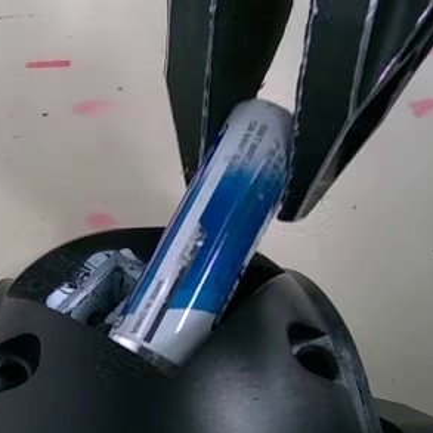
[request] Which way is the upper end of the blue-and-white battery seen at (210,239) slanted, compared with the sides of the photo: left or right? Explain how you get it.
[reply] Ends: upper (280,107); lower (147,358)
Result: Right.
